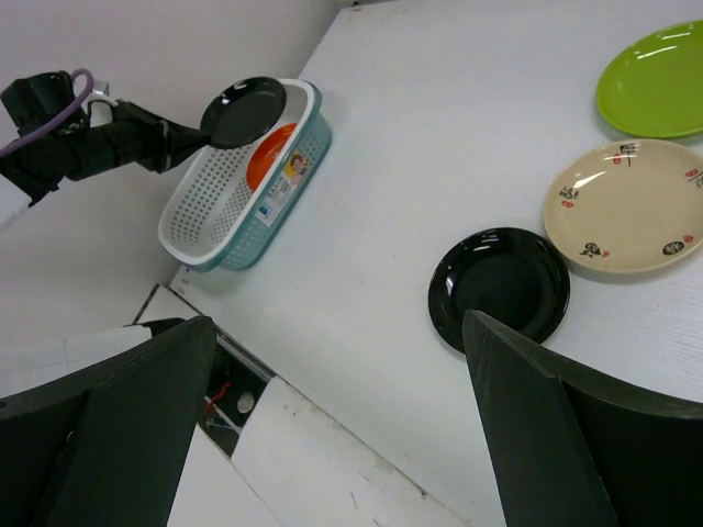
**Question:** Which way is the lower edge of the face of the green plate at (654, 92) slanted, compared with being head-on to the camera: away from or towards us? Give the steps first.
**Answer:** Normal (right, down, forward): [-0.54, -0.41, -0.74]
Result: towards

